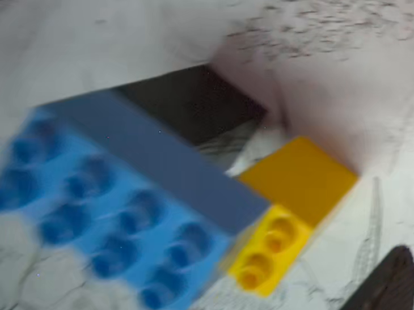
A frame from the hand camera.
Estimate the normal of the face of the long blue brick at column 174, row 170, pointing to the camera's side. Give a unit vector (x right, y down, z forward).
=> [0.32, -0.69, -0.65]
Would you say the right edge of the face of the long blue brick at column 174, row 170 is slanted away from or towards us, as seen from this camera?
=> away from us
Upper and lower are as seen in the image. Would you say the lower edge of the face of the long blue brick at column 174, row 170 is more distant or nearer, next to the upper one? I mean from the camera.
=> nearer
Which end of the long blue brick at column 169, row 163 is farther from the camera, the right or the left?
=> the left end
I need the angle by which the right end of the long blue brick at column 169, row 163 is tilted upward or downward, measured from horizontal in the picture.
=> downward by 36°
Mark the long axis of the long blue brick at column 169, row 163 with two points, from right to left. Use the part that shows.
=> column 253, row 224 and column 68, row 89
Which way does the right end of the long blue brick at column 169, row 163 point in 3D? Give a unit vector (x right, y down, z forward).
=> [0.70, 0.63, -0.34]
